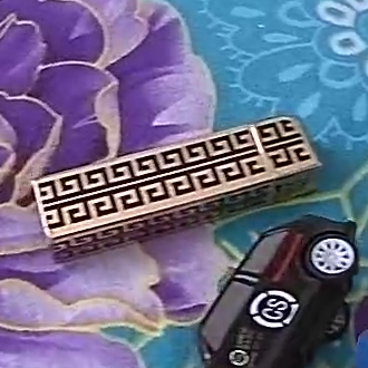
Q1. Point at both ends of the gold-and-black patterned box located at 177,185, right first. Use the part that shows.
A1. 315,144 and 38,224

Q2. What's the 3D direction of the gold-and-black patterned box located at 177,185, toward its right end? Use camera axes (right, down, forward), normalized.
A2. x=0.94, y=-0.27, z=0.19

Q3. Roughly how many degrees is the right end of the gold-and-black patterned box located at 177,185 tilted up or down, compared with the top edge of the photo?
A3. up by 16 deg

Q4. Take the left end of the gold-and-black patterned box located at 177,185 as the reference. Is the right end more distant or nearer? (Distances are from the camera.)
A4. more distant

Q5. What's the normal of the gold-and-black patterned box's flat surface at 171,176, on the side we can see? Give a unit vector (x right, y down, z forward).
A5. x=0.03, y=-0.50, z=-0.86

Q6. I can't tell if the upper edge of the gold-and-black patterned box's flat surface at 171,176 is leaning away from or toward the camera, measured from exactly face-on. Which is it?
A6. away from the camera

